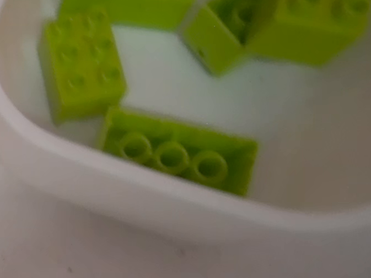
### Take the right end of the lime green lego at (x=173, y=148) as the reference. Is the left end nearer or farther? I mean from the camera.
nearer

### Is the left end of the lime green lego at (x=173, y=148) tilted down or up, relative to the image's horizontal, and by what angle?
up by 17°

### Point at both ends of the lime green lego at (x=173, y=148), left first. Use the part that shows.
(x=101, y=126) and (x=259, y=173)

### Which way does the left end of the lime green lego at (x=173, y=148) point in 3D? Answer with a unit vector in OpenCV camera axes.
x=-0.88, y=-0.37, z=-0.28

